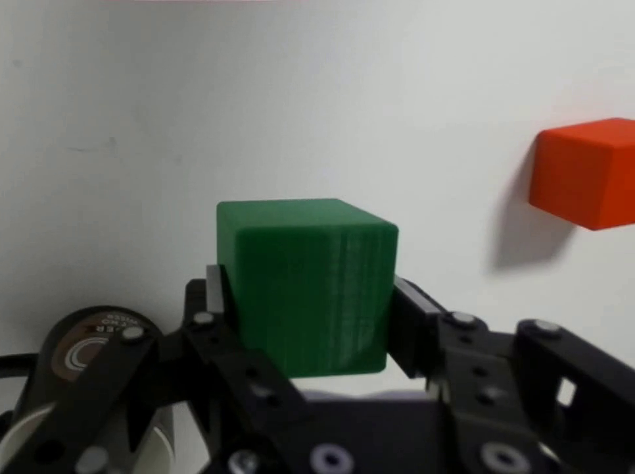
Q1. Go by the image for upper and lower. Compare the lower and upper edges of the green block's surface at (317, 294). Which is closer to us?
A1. The upper edge

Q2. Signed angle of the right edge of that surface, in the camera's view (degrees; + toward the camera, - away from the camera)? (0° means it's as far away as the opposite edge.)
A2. -18

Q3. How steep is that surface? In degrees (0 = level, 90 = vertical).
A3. 9°

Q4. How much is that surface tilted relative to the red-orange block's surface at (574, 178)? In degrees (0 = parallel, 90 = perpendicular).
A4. 89°

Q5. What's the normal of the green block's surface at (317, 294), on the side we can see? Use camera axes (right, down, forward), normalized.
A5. (0.30, 0.25, -0.92)

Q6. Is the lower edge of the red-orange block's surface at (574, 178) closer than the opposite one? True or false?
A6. False

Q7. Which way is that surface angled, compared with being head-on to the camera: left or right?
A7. Left

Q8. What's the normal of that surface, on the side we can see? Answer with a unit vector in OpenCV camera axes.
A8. (-0.94, 0.15, -0.29)

